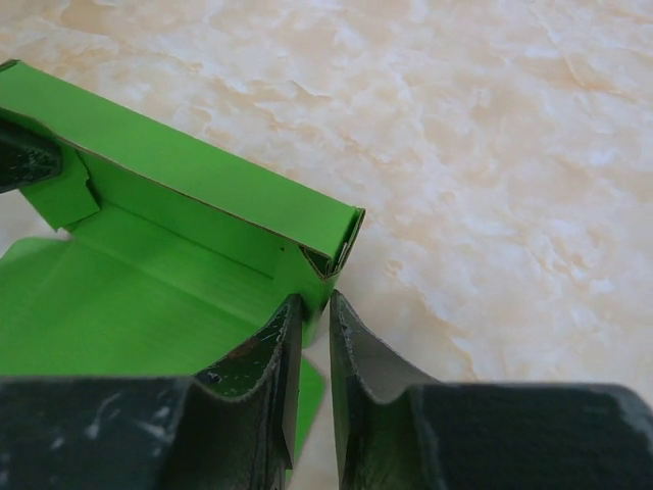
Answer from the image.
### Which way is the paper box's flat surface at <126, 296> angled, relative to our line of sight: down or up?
Up.

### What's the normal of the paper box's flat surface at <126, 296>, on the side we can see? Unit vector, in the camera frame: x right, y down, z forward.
(0.10, -0.36, -0.93)

